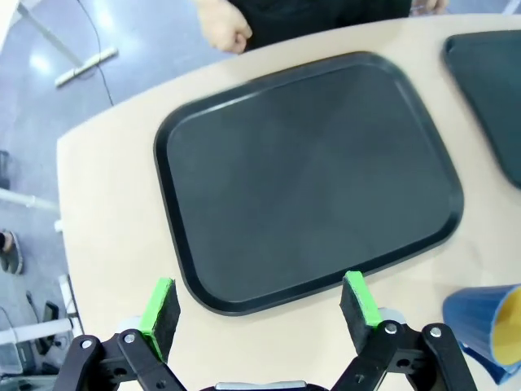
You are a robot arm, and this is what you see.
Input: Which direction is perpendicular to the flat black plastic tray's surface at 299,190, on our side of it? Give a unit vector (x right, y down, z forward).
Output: [-0.11, -0.22, -0.97]
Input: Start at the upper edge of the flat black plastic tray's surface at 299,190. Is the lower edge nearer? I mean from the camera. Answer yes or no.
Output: yes
